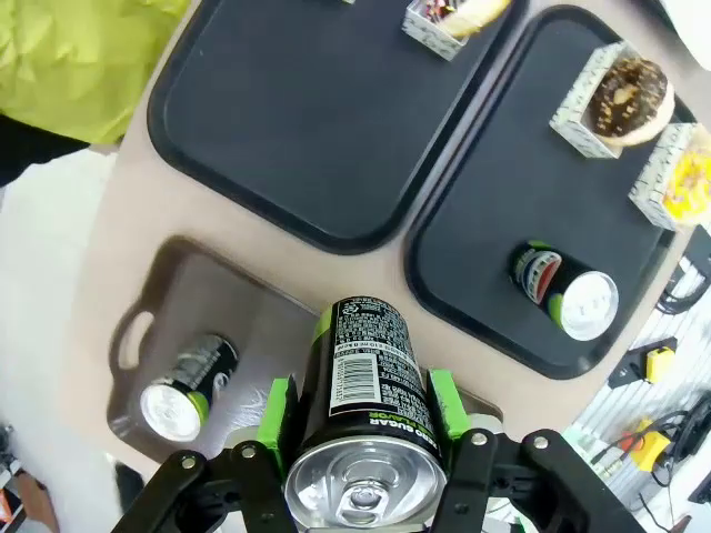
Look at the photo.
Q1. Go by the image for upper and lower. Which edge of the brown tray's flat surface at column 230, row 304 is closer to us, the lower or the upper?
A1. upper

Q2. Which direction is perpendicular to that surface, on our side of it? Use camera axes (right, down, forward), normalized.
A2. [0.00, 0.26, -0.97]

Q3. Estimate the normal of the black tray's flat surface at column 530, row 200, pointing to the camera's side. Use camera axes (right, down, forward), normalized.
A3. [0.00, 0.26, -0.97]

